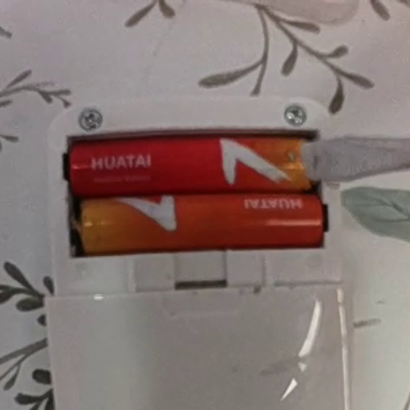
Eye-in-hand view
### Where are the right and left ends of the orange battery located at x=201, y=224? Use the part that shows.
x=324, y=222 and x=77, y=231

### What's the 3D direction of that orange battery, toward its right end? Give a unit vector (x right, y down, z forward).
[1.00, -0.03, 0.08]

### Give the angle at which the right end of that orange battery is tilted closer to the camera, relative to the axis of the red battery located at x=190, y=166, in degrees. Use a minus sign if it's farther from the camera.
0

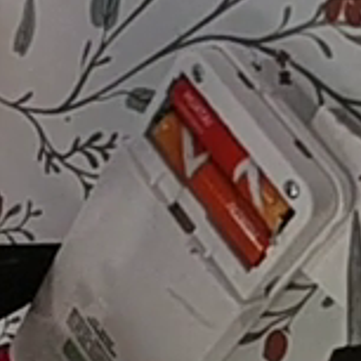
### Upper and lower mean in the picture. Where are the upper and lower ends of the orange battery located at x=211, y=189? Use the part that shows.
x=157, y=118 and x=265, y=258

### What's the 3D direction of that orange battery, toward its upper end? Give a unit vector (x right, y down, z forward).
[-0.56, -0.73, 0.40]

